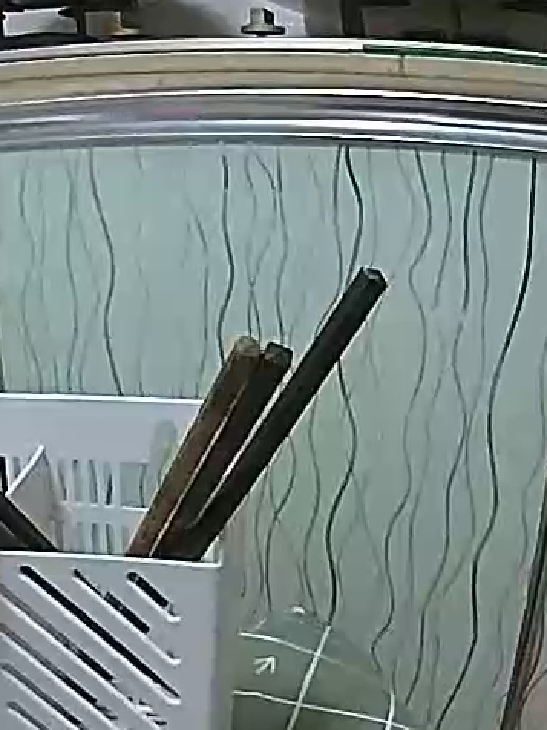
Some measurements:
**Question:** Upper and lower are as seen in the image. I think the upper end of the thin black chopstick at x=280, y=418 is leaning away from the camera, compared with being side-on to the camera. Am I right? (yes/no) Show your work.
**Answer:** Ends: upper x=377, y=270; lower x=180, y=566
Axis, lower to upper (right, down, forward): x=0.51, y=-0.79, z=-0.35
Result: No.

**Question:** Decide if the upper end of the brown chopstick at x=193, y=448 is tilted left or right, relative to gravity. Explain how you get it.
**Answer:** Ends: upper x=252, y=337; lower x=133, y=558
Axis, lower to upper (right, down, forward): x=0.37, y=-0.64, z=-0.67
Up: x=0.04, y=-0.95, z=-0.30
Result: Right.

